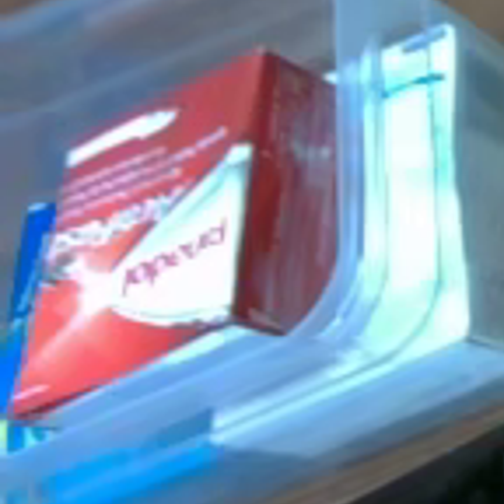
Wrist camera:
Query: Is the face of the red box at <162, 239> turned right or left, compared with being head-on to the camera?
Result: Left.
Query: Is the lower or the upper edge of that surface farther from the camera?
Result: The upper edge.
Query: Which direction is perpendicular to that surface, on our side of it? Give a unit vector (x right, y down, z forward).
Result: [-0.74, -0.33, -0.58]
